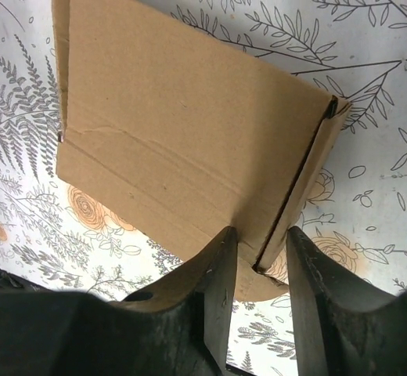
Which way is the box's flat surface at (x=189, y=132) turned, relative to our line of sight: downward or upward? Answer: Downward
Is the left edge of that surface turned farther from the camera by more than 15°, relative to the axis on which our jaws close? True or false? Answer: True
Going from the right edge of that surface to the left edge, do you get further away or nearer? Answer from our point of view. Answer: Further away
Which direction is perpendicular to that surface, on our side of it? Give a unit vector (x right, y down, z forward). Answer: [-0.56, 0.35, -0.75]
